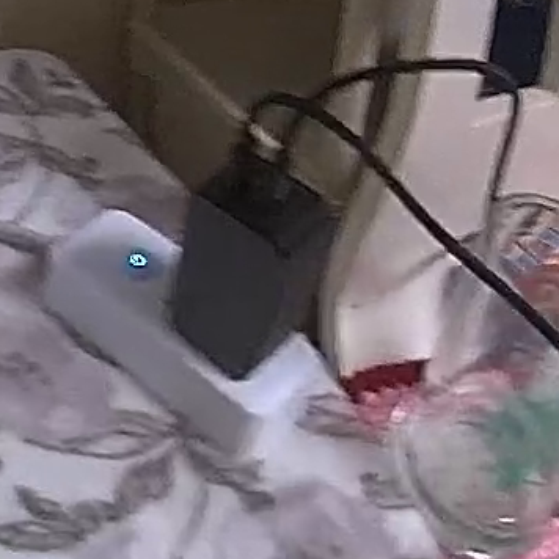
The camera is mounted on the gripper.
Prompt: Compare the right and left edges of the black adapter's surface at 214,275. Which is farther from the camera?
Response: The left edge

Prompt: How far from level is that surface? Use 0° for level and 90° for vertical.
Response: 87°

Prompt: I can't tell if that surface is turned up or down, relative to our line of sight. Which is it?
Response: Down

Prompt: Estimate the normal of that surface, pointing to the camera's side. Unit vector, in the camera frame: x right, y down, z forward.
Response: [-0.52, 0.47, -0.71]

